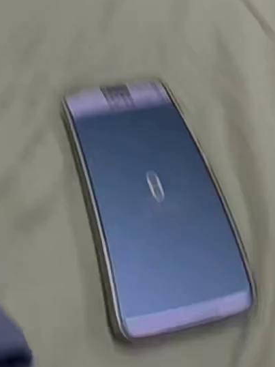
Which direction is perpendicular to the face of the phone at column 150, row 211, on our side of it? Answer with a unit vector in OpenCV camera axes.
[0.22, -0.58, -0.78]
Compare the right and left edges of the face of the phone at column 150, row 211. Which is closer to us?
left
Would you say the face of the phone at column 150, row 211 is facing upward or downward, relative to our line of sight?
up
